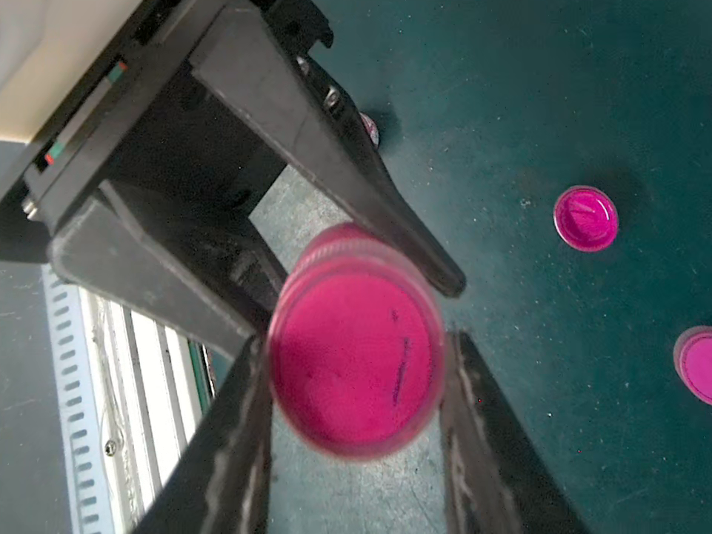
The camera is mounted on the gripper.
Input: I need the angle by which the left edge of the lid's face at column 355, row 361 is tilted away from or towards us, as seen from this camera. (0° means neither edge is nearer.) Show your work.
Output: Normal (right, down, forward): [-0.04, 0.21, -0.98]
Result: away by 3 deg
